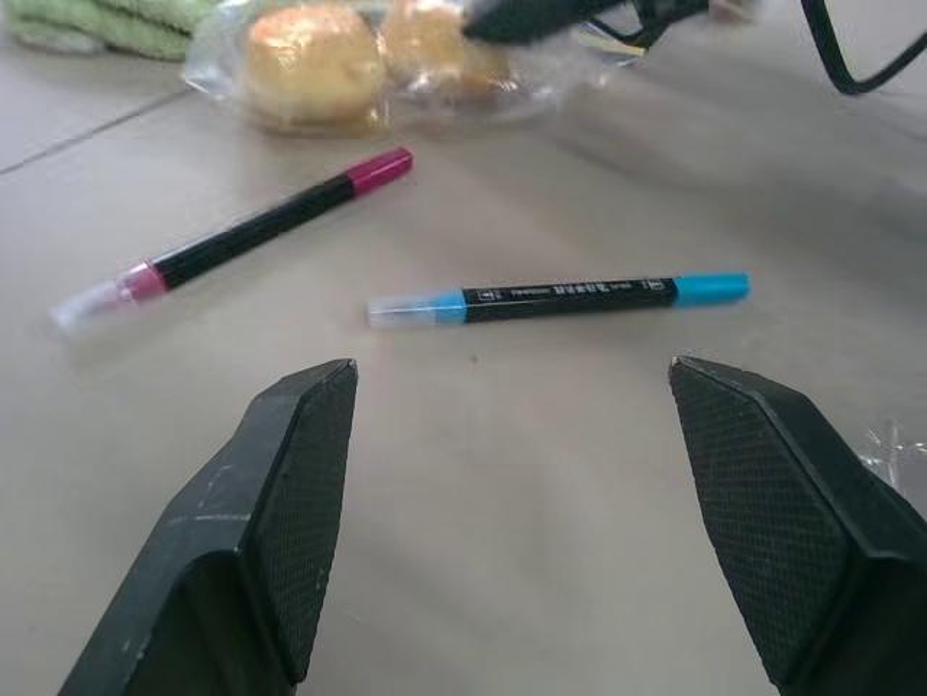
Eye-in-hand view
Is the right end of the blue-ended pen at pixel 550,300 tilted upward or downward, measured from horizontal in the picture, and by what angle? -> up by 4°
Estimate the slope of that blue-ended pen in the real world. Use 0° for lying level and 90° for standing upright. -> 1°
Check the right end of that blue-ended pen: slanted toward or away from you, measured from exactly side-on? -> away
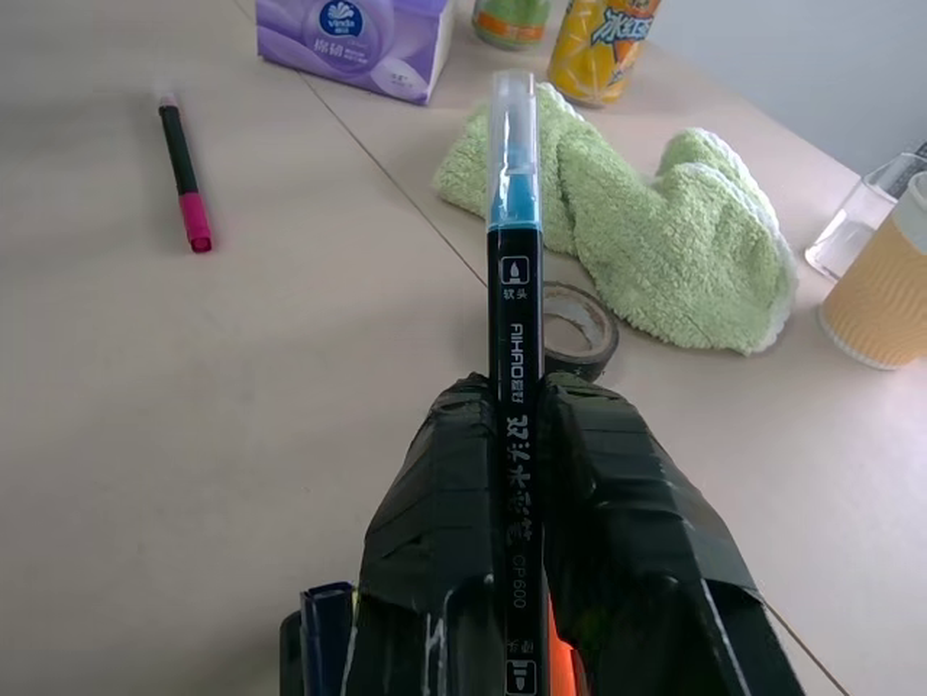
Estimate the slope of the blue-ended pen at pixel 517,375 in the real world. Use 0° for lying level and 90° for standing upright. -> 24°
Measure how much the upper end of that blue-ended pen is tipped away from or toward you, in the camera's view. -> away by 19°
